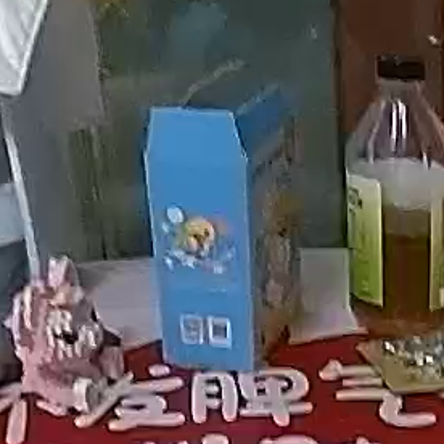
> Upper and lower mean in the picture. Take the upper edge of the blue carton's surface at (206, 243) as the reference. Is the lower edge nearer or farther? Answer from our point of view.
Farther.
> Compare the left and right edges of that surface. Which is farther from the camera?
Left.
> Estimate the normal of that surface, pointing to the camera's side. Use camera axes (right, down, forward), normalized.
[-0.31, 0.32, -0.90]
